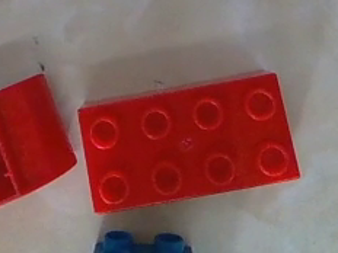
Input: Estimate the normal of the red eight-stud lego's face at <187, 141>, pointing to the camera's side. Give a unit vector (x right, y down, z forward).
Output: (0.05, 0.12, -0.99)
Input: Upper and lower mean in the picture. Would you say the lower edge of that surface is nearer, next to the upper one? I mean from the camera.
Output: No.
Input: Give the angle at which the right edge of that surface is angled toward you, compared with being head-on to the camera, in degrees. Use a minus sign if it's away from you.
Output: -4
